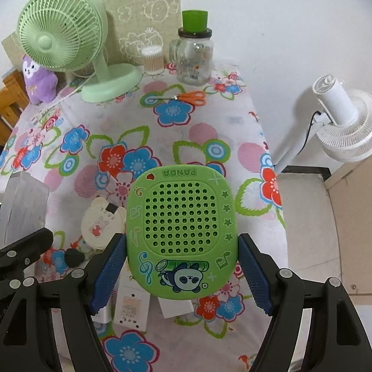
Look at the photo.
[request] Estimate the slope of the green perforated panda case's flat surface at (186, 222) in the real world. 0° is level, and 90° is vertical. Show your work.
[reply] Normal (right, down, forward): x=0.00, y=-0.31, z=-0.95
Up: x=0.00, y=-0.42, z=-0.91
Result: 7°.
